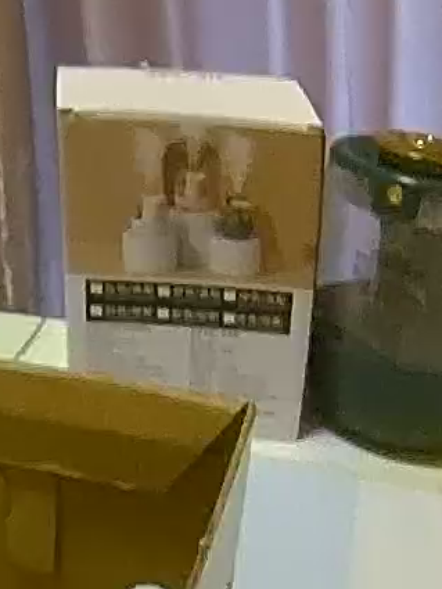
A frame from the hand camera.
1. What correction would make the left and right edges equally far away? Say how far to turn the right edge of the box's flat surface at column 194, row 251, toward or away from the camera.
turn it toward the camera by 5°
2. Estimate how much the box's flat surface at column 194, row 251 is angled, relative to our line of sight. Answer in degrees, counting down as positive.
20
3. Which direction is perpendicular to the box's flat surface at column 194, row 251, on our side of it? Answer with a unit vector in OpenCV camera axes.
(0.09, 0.38, -0.92)
